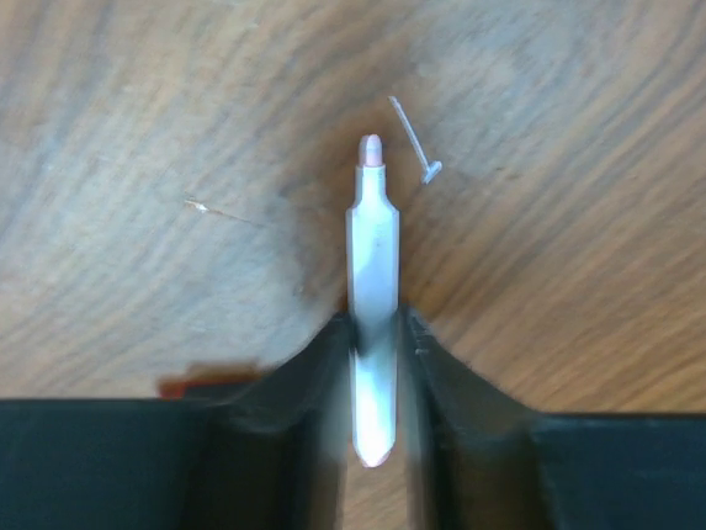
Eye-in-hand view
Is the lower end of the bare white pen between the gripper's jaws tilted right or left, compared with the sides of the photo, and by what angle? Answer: 0°.
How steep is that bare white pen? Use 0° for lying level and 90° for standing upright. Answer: 2°.
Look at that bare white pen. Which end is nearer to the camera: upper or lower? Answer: The upper end.
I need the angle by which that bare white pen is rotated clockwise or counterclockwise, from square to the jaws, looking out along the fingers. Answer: 0°.
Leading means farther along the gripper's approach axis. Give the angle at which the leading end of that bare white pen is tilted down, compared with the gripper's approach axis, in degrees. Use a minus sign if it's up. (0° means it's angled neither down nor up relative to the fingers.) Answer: -65
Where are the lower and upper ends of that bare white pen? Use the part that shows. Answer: column 373, row 466 and column 372, row 134
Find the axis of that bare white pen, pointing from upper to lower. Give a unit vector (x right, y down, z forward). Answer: x=0.02, y=0.90, z=0.44
